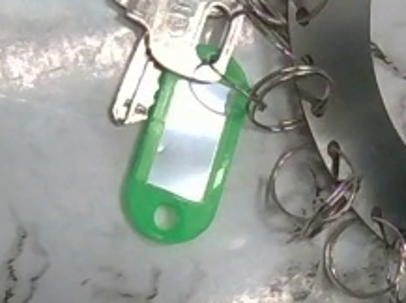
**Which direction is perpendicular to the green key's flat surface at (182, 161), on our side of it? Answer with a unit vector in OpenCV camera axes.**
(0.39, -0.04, -0.92)

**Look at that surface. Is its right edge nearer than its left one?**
no

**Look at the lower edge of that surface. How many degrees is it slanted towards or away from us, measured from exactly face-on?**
towards us by 2°

